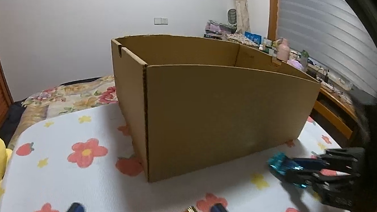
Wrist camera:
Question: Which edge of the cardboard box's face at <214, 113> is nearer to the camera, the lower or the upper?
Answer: Upper

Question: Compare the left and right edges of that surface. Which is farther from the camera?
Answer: Right

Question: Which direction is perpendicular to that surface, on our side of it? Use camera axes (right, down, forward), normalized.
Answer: (0.44, 0.50, -0.74)

